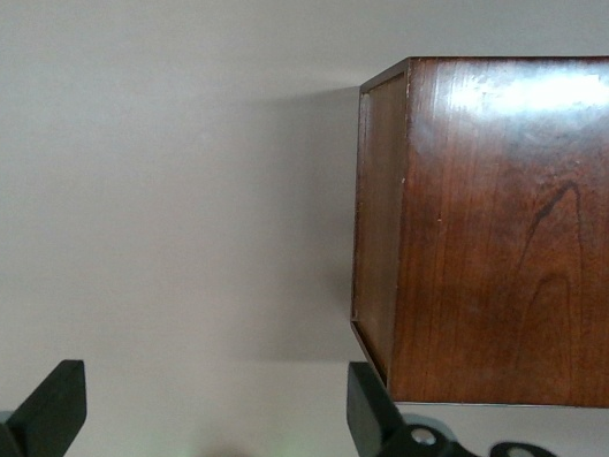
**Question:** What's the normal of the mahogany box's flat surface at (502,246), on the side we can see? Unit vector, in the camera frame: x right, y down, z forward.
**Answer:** (0.08, 0.18, -0.98)

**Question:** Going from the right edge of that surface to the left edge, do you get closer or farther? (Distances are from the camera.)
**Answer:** closer

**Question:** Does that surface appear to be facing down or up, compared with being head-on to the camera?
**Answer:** down

